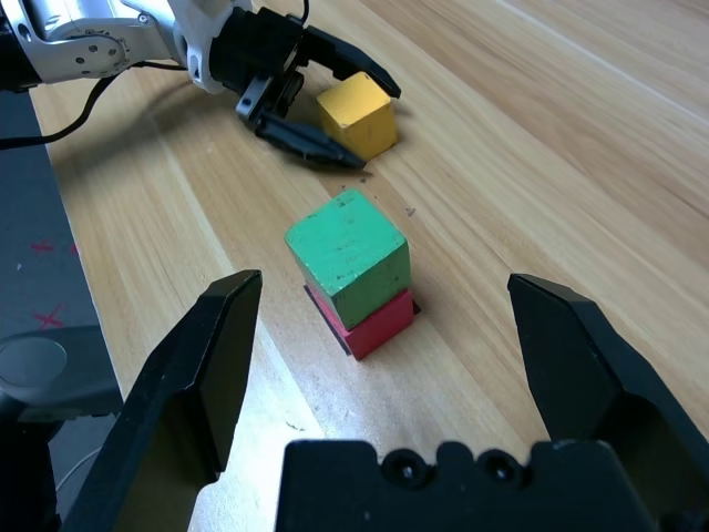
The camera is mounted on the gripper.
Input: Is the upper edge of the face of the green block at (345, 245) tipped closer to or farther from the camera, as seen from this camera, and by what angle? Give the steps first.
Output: Normal (right, down, forward): [-0.13, -0.49, -0.86]
Result: 32° farther
